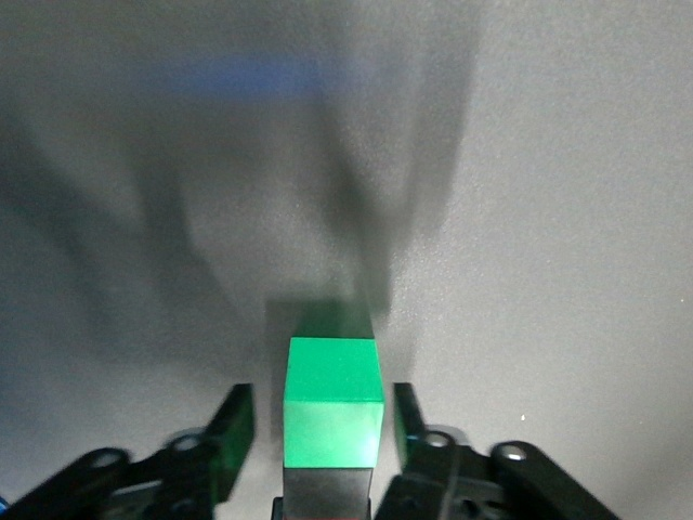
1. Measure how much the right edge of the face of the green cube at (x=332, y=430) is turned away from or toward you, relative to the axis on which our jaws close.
Away by 3 degrees.
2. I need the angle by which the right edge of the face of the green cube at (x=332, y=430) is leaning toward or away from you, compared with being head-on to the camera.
Away by 1 degree.
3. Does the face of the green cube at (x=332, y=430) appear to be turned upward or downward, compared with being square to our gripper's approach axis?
Down.
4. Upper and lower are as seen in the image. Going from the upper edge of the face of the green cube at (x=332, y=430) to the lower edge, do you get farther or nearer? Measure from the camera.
Farther.
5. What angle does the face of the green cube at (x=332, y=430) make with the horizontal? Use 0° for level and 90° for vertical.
14 degrees.
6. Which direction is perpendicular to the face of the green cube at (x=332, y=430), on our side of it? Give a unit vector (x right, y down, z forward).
(0.04, 0.38, -0.93)
